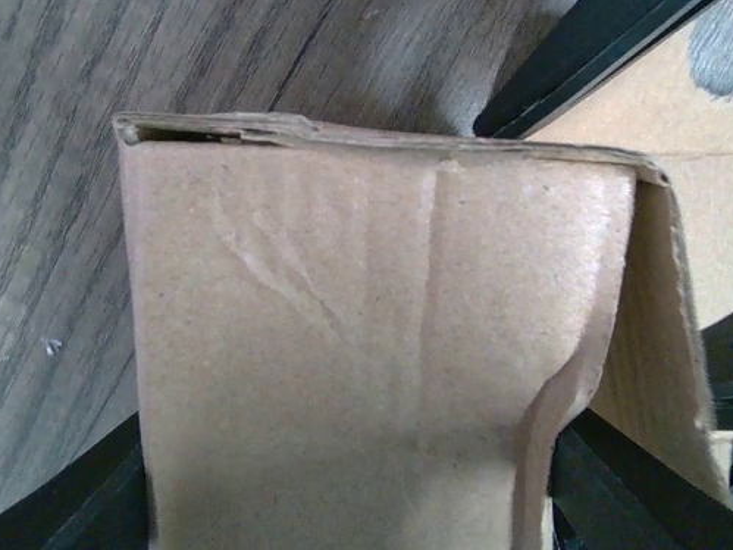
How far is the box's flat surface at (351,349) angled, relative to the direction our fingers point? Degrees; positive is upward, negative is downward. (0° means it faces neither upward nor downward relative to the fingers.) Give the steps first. Normal (right, down, forward): (0.12, 0.30, -0.95)
Fingers: (-0.01, -0.53, 0.85)
Result: 14
